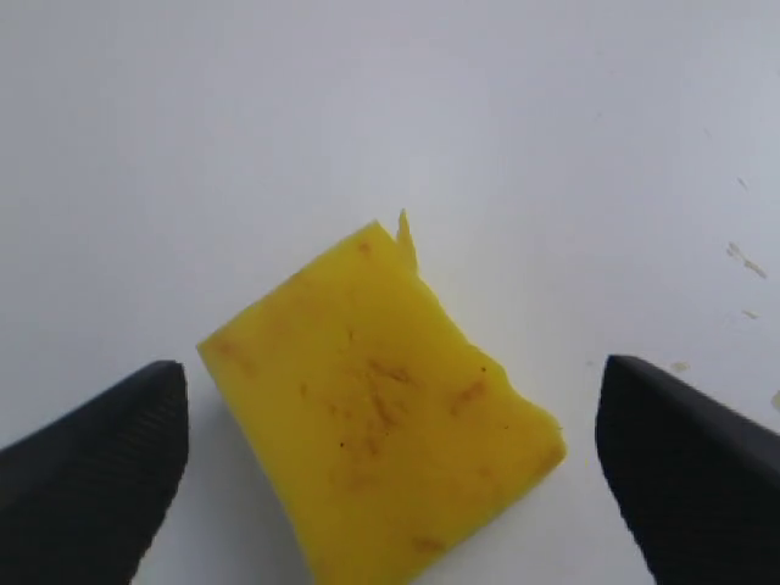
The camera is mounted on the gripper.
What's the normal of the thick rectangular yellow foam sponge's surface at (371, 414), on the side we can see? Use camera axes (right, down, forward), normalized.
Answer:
(-0.21, -0.30, -0.93)
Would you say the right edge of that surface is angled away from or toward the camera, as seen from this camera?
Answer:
toward
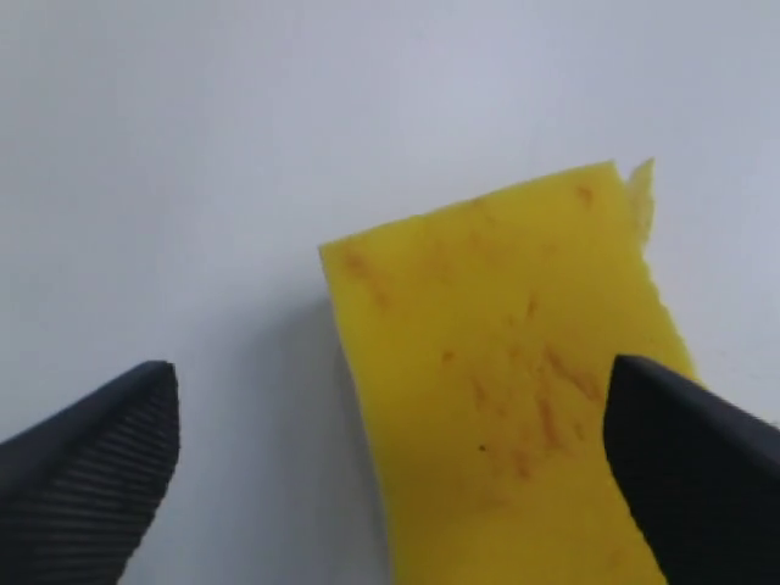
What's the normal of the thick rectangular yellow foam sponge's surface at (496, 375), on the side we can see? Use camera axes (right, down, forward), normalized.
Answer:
(-0.09, -0.17, -0.98)
